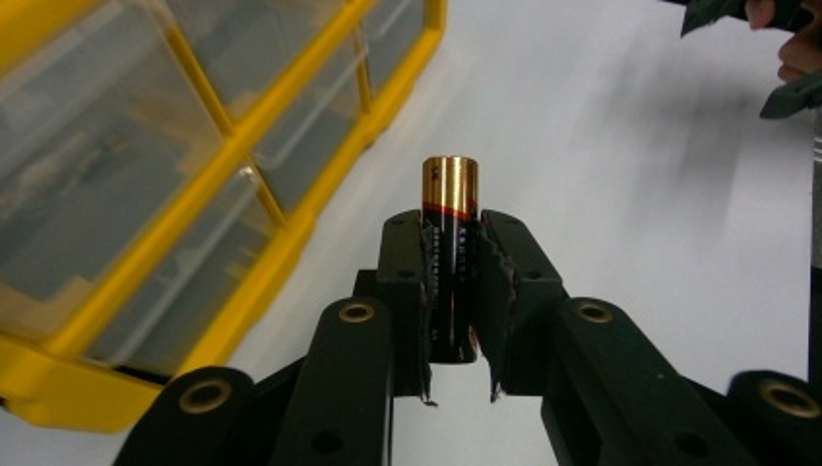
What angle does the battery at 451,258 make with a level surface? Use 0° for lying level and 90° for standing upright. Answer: 20 degrees
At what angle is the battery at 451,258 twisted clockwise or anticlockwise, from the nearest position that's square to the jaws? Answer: Clockwise by 1 degree
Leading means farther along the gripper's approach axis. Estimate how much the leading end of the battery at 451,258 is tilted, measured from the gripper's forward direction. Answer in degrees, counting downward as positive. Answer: -64
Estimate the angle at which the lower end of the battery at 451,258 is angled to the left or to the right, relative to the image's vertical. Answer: 0 degrees
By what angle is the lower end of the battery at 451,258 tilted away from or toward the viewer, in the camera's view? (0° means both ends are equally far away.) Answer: Toward by 6 degrees
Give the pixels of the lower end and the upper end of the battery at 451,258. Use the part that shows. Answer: 451,362 and 451,156
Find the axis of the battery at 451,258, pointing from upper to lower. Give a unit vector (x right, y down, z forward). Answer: [-0.02, 0.99, -0.16]
